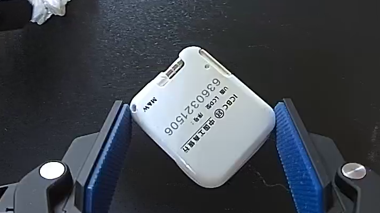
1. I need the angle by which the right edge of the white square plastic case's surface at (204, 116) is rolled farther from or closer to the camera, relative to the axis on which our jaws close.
Closer by 3°.
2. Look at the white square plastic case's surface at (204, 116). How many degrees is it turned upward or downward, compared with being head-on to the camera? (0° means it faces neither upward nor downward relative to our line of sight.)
Up by 9°.
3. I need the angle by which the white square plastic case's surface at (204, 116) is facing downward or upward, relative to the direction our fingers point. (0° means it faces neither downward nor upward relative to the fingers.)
Up by 39°.
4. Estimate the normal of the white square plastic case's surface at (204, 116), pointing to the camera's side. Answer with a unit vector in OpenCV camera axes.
[-0.08, -0.19, -0.98]
